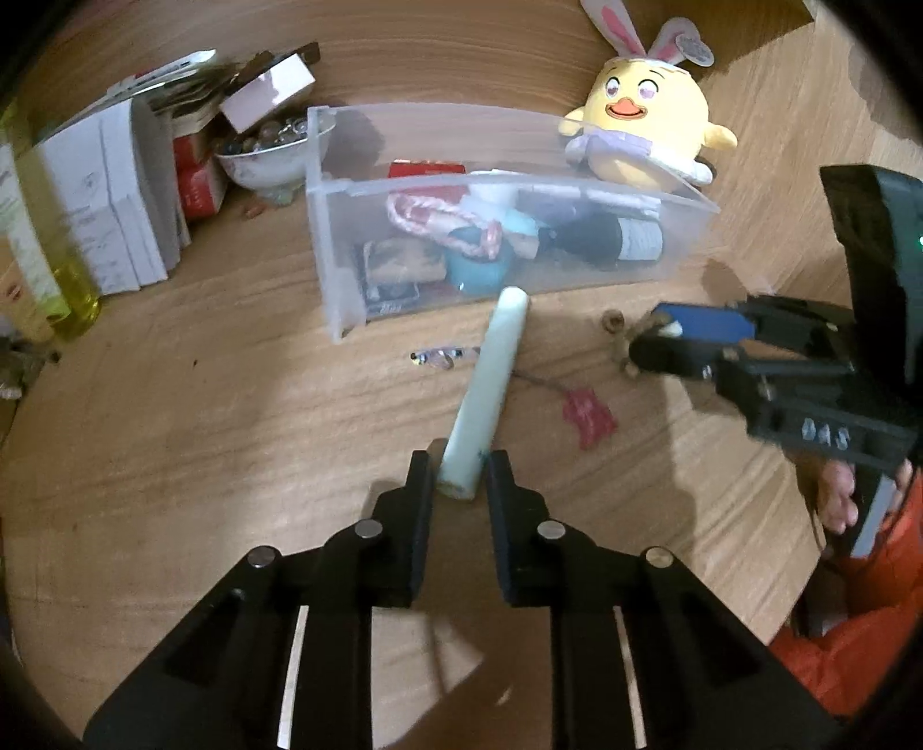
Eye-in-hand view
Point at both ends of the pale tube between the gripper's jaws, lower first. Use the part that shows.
(x=450, y=496) and (x=518, y=288)
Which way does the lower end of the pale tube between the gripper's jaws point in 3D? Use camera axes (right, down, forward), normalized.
(-0.29, 0.77, -0.57)
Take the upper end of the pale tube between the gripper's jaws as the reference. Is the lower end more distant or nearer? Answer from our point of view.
nearer
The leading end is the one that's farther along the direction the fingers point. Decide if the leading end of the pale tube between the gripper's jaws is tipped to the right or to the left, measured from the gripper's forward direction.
to the right
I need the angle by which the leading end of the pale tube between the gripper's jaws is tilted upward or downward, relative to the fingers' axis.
38 degrees upward
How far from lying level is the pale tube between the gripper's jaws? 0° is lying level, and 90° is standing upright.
2 degrees
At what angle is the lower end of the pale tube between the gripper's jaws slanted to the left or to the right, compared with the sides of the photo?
18 degrees to the left
